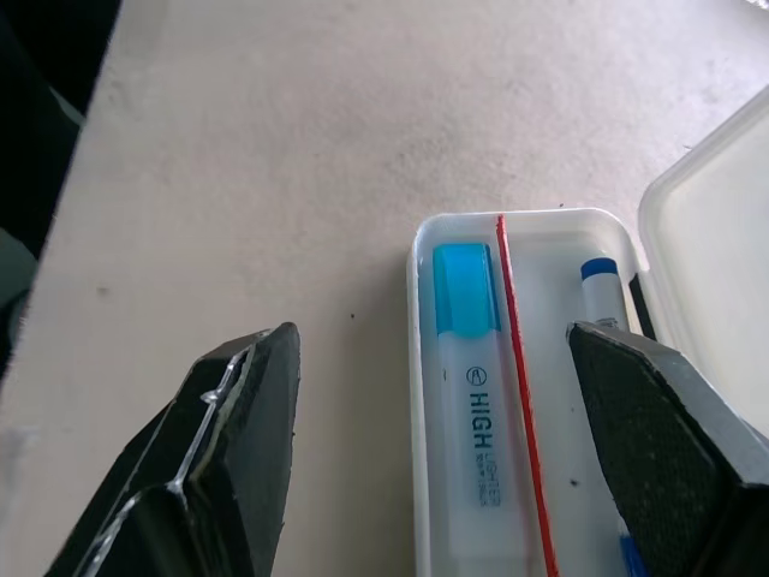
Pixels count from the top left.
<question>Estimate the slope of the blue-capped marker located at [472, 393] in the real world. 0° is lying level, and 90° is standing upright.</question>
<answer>8°</answer>
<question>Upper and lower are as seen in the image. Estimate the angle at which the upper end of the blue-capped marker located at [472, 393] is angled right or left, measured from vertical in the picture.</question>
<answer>Left by 5°</answer>
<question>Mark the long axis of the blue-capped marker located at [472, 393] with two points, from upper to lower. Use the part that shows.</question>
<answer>[459, 243] and [486, 565]</answer>
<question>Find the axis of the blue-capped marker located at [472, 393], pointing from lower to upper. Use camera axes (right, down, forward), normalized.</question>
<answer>x=-0.03, y=-0.95, z=0.31</answer>
